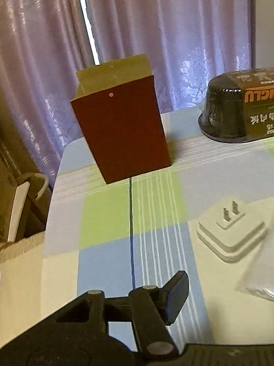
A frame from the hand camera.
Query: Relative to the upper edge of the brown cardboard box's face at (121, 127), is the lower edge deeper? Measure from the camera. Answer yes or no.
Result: yes
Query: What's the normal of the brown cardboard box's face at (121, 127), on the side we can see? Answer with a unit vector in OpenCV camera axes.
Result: (0.13, 0.66, -0.74)
